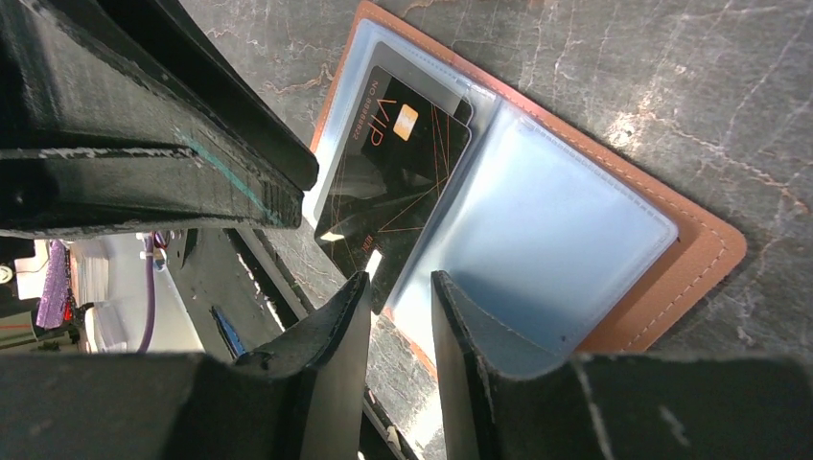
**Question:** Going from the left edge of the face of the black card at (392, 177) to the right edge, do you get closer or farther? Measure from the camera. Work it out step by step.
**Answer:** Normal (right, down, forward): [-0.69, 0.08, -0.72]
Result: Closer.

